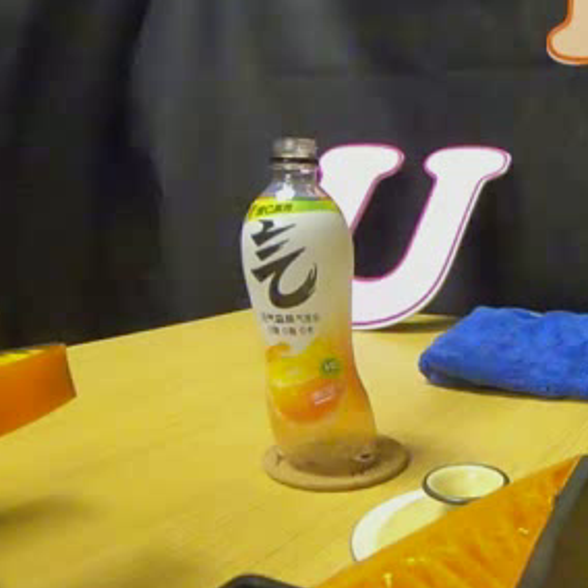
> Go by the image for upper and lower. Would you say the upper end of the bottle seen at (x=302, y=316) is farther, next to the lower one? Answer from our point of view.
No.
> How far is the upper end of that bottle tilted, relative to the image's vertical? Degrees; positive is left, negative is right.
8
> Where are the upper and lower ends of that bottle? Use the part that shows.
(x=290, y=139) and (x=341, y=490)
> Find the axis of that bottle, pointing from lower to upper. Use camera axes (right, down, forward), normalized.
[-0.09, -0.98, -0.16]
